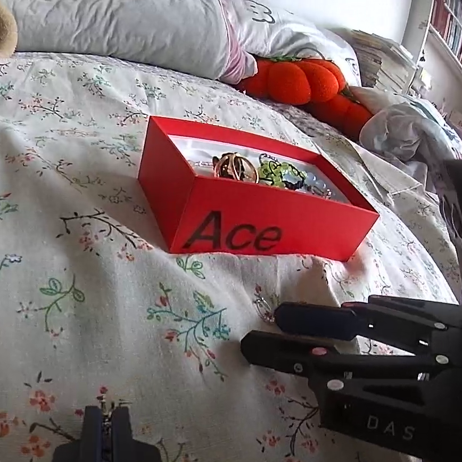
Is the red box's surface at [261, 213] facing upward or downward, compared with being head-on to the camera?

downward

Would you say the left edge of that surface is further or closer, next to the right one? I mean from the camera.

closer

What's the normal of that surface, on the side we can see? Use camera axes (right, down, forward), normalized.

[0.40, 0.62, -0.67]

